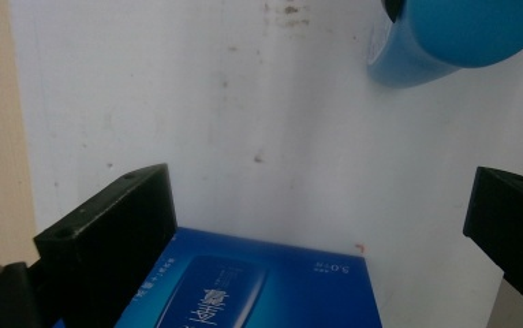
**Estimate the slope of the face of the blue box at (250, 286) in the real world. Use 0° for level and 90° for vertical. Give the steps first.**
Normal (right, down, forward): x=0.10, y=-0.96, z=-0.26
Up: x=-0.18, y=0.25, z=-0.95
Result: 90 deg

